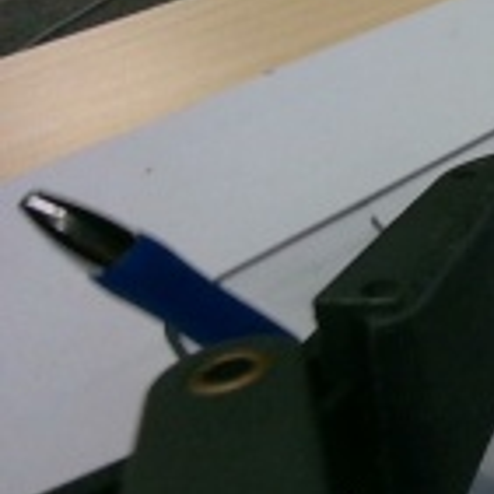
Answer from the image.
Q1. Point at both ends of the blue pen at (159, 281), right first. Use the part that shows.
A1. (277, 353) and (22, 200)

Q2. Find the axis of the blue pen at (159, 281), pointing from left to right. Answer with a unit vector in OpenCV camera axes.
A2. (0.71, 0.59, 0.37)

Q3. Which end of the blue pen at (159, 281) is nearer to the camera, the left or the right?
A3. Left.

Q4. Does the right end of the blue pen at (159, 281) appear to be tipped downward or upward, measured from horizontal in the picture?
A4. Down.

